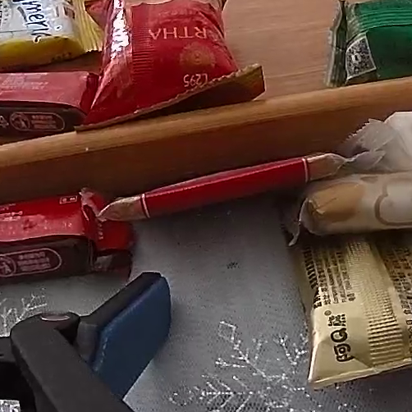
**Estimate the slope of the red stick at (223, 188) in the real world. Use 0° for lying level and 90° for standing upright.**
7°

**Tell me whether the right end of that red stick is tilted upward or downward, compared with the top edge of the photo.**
up

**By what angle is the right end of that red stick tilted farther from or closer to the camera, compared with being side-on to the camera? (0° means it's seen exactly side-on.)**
6° closer

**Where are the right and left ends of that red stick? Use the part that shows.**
(349, 159) and (98, 217)

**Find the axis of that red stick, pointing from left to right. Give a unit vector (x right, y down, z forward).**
x=0.97, y=-0.22, z=-0.13

